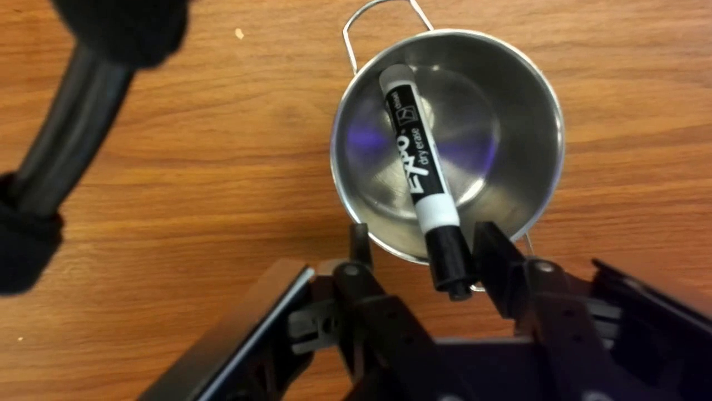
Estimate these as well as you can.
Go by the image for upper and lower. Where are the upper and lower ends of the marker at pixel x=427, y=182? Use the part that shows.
x=395, y=64 and x=459, y=300

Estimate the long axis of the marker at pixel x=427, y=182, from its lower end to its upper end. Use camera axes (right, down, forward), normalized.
x=-0.17, y=-0.90, z=0.40

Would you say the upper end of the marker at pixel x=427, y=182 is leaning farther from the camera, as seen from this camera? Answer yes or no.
yes

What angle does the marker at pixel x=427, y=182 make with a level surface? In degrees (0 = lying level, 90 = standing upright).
33 degrees

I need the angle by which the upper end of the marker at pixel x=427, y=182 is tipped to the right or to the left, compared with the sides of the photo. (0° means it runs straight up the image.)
15 degrees left

